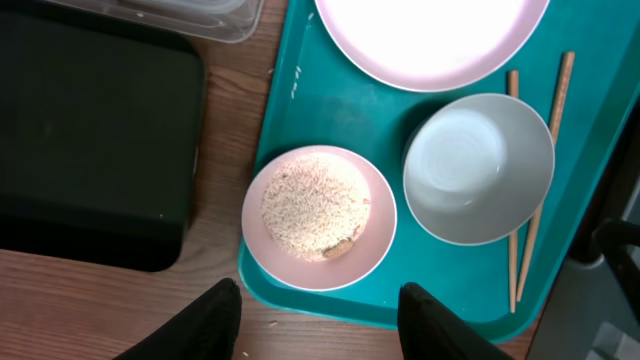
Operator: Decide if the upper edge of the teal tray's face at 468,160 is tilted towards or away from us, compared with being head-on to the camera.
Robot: Towards us.
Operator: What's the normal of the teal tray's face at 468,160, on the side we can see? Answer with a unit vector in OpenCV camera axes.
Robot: [0.05, 0.24, -0.97]
